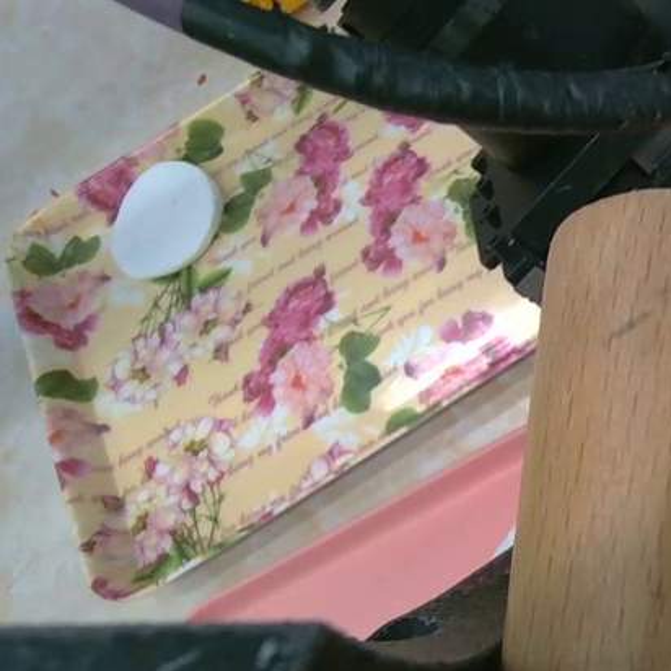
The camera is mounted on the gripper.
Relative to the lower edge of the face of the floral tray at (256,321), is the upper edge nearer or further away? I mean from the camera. further away
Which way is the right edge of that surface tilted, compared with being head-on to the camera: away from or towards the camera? towards
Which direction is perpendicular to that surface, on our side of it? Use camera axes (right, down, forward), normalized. x=-0.57, y=-0.35, z=-0.74
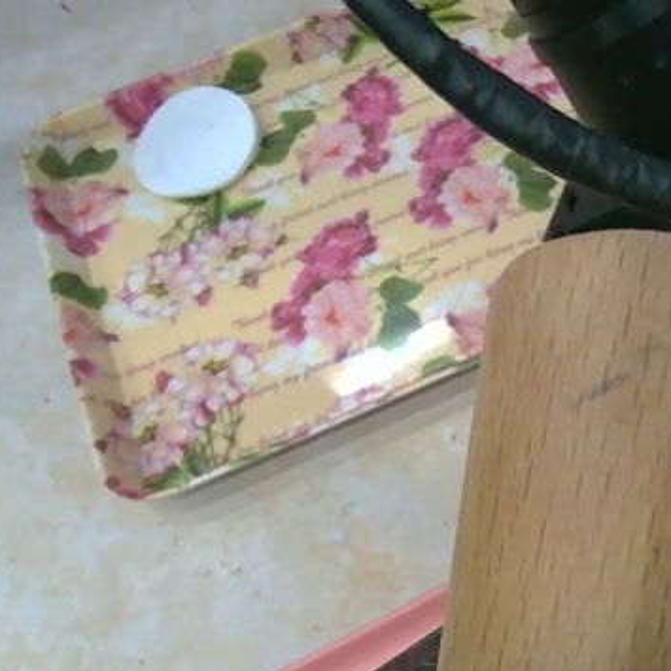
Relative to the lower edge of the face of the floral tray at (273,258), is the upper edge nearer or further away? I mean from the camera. further away
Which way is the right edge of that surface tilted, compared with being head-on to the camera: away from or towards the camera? towards
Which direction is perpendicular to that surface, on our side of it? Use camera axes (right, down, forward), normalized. x=-0.36, y=-0.47, z=-0.80
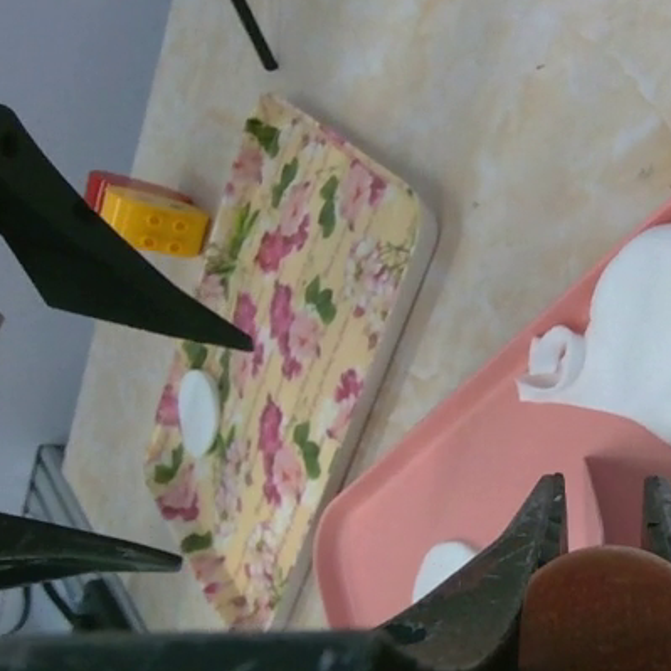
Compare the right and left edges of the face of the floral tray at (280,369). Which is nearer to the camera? right
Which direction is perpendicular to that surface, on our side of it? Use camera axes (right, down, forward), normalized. x=-0.85, y=-0.11, z=-0.52
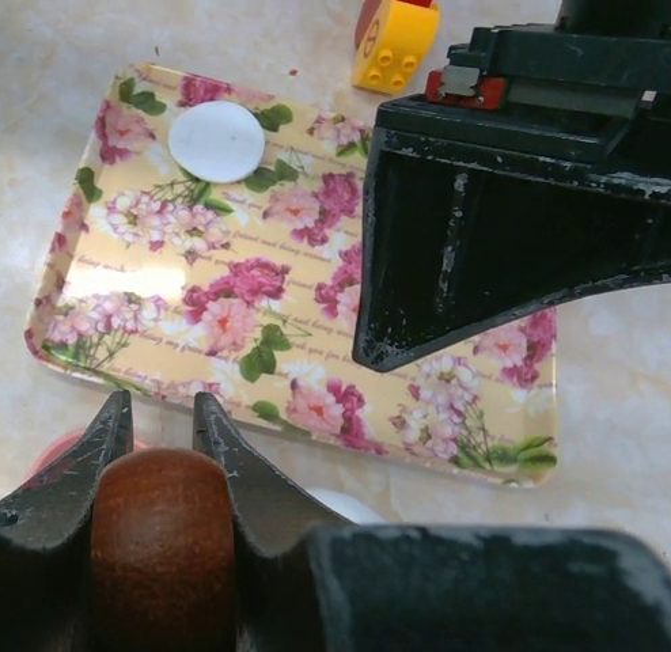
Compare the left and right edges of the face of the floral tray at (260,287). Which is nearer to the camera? left
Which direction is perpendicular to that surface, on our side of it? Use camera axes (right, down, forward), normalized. x=0.35, y=-0.35, z=-0.87
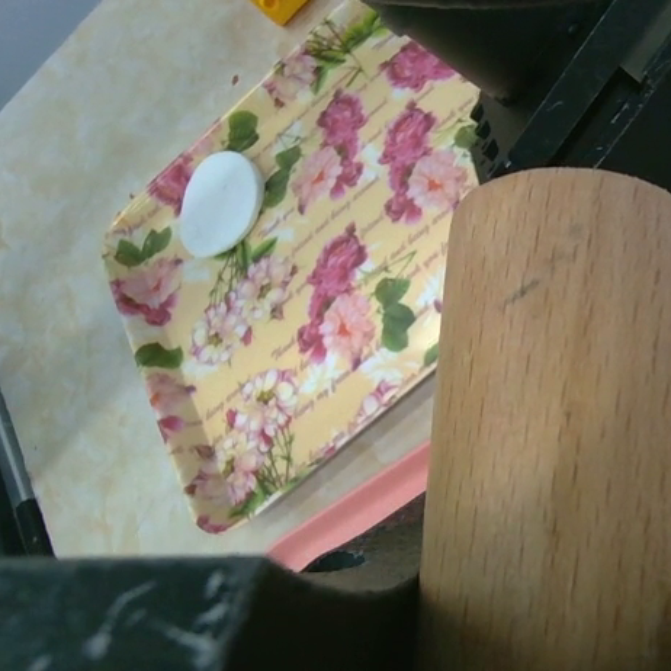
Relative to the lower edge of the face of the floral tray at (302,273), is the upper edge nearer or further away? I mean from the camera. further away
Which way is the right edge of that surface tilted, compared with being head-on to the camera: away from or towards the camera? towards
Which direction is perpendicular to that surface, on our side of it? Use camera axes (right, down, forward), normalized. x=-0.64, y=-0.26, z=-0.72
